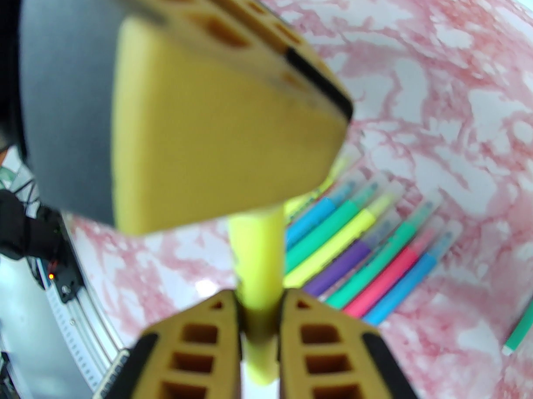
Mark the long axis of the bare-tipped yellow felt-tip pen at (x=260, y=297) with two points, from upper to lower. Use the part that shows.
(x=255, y=206) and (x=264, y=384)
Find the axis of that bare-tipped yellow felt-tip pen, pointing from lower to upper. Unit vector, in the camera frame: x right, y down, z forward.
x=-0.03, y=-0.93, z=-0.36
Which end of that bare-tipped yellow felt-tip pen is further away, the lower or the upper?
lower
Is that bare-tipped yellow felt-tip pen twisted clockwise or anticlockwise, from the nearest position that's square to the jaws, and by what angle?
anticlockwise by 1 degree
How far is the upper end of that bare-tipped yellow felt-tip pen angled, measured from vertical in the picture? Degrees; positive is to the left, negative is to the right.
3
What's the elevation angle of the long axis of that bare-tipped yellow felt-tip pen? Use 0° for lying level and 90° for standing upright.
35 degrees
